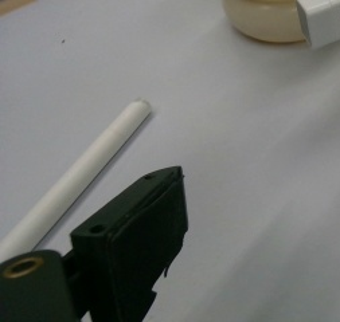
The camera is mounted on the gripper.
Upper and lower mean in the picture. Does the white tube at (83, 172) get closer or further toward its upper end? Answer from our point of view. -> further
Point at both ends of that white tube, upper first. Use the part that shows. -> (145, 101) and (1, 262)
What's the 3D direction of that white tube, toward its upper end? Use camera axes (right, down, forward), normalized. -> [0.54, -0.79, 0.30]
